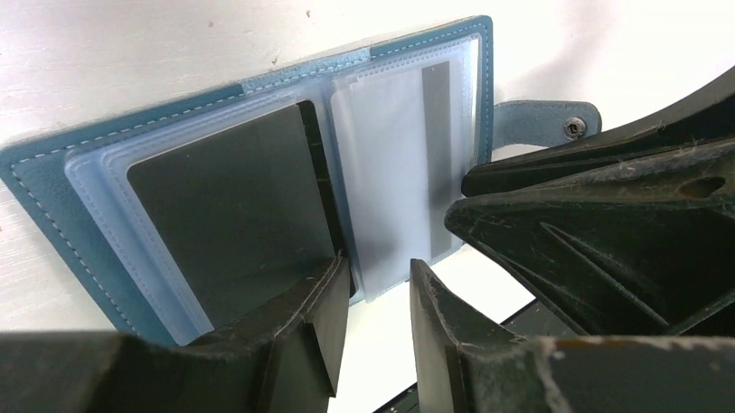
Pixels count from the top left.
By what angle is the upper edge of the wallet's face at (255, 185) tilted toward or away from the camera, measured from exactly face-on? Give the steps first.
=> Normal (right, down, forward): [0.51, 0.35, -0.79]
Result: toward the camera by 18°
